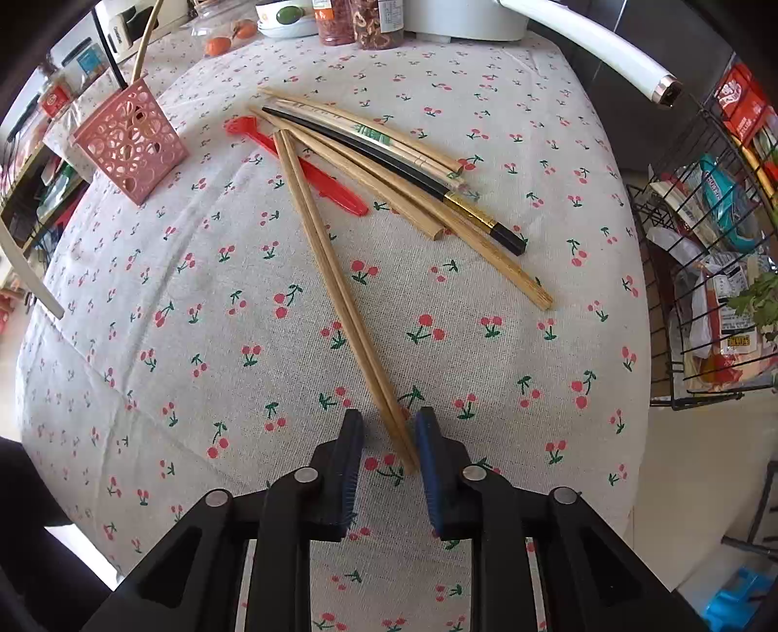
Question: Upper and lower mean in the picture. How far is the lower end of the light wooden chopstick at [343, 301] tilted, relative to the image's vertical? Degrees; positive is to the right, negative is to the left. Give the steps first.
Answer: Ends: lower [416, 470]; upper [278, 131]
Result: 22

